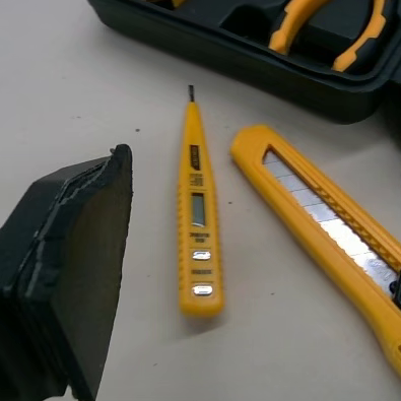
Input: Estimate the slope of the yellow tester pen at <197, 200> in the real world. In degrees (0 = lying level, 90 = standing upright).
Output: 2°
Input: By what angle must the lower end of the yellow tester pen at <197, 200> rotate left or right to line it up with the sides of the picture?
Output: turn it left by 2°
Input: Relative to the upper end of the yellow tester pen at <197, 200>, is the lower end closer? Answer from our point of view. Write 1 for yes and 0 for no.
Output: 1
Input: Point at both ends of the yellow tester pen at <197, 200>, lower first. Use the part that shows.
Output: <202, 317> and <193, 85>
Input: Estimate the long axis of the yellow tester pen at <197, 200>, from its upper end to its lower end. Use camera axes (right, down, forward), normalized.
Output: x=0.04, y=0.85, z=-0.53
